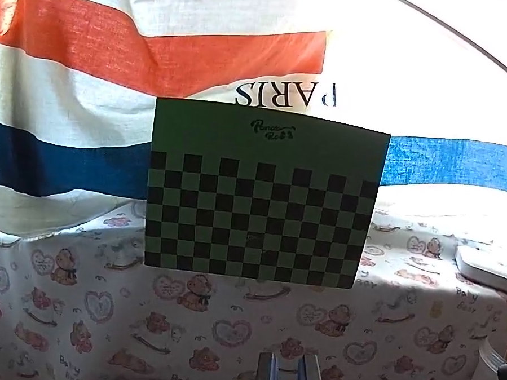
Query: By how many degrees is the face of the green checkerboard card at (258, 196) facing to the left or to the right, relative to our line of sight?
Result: 1 degree right
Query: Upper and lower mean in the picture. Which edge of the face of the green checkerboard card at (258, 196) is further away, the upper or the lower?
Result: lower
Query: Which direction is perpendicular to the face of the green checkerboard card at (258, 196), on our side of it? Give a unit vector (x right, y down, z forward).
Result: (0.01, 0.21, -0.98)
